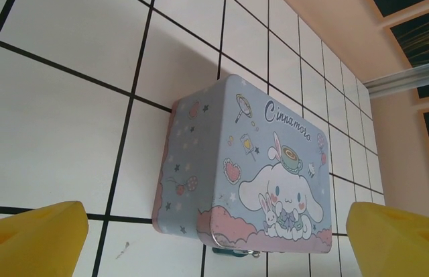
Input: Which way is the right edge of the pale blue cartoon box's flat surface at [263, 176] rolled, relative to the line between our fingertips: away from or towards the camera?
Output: Away
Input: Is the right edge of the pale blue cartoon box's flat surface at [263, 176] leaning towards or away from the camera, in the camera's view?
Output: Away
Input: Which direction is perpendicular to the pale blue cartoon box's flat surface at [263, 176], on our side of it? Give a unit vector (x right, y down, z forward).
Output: (0.69, -0.15, -0.71)
